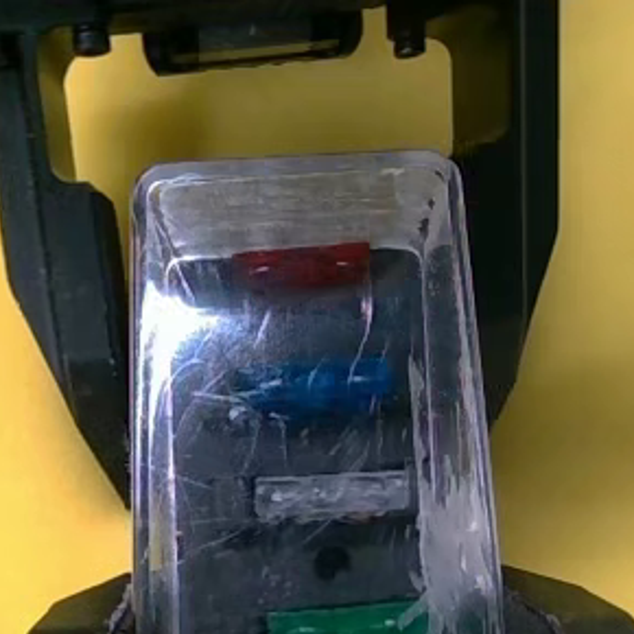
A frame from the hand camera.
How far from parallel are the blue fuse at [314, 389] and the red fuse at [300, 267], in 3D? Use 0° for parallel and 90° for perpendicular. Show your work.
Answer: Ends: left [237, 390]; right [392, 388]
Axis, right to left (right, down, forward): [-0.99, 0.00, -0.17]
Other ends: right [368, 262]; left [233, 273]
Other axis, left to right: [0.99, -0.06, 0.09]
Result: 6 deg
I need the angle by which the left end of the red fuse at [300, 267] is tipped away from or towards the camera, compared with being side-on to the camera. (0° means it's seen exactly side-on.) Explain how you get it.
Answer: Ends: left [233, 273]; right [368, 262]
Axis, right to left (right, down, forward): [-0.99, 0.06, -0.09]
Result: 4 deg towards
